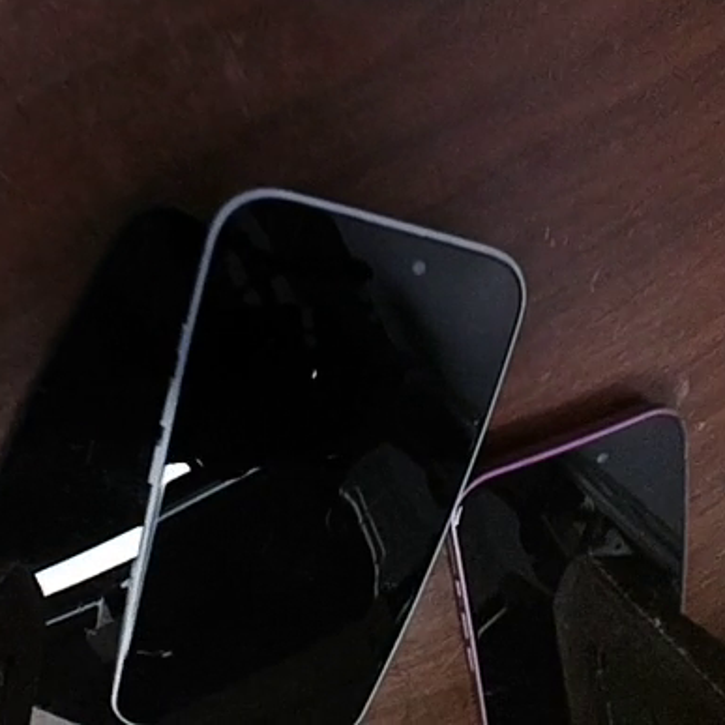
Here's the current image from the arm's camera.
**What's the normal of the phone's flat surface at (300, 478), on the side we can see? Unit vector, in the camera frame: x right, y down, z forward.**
[0.24, 0.24, -0.94]

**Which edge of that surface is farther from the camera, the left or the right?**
The right edge.

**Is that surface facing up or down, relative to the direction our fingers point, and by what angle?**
Up by 17°.

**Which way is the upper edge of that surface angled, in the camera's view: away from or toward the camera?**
Toward the camera.

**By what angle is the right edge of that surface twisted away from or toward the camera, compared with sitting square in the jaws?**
Away from the camera by 8°.

